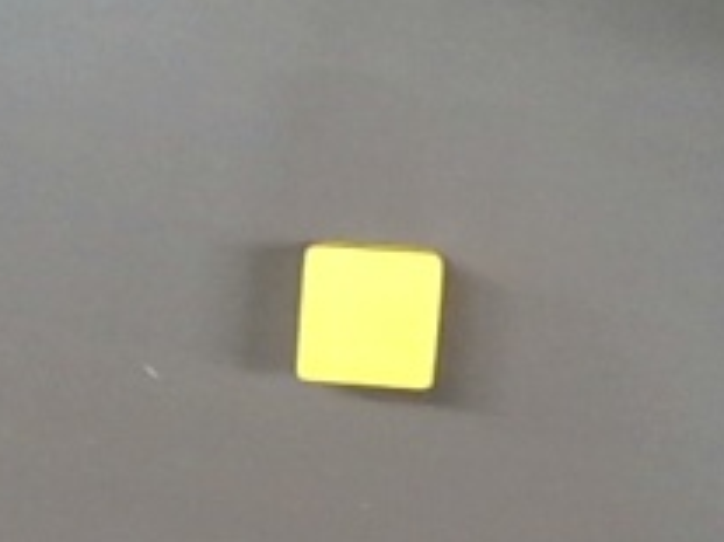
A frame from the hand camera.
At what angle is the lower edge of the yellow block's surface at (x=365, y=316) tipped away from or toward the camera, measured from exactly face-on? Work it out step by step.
Normal (right, down, forward): [-0.01, 0.05, -1.00]
Result: Away from the camera by 5 deg
